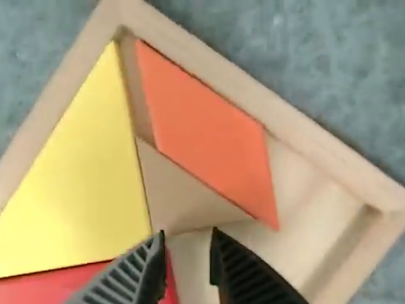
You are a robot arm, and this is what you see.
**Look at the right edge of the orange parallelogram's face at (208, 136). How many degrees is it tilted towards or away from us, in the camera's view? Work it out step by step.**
Normal (right, down, forward): (-0.01, 0.05, -1.00)
Result: 0 deg

